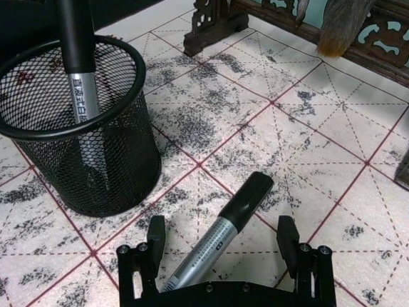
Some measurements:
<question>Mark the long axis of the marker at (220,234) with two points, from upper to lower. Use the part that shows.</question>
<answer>(266,174) and (169,300)</answer>
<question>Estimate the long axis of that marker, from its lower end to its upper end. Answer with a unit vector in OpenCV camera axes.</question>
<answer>x=0.63, y=-0.66, z=0.39</answer>
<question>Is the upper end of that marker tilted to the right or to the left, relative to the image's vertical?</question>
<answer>Right</answer>
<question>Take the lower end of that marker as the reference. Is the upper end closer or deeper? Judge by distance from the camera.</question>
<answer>Deeper</answer>
